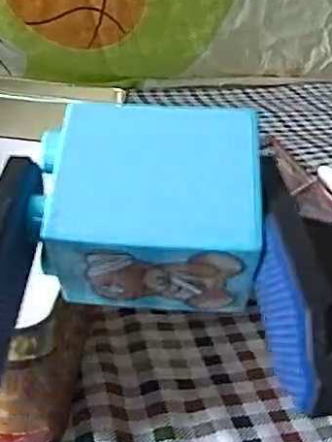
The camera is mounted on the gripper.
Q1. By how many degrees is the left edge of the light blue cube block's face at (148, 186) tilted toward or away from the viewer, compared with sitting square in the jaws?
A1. Away by 3 degrees.

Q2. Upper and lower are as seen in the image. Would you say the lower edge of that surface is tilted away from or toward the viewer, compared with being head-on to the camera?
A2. Toward.

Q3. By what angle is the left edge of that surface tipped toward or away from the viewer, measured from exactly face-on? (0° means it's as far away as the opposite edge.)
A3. Away by 2 degrees.

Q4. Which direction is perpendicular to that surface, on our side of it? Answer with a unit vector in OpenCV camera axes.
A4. [0.00, -0.46, -0.89]

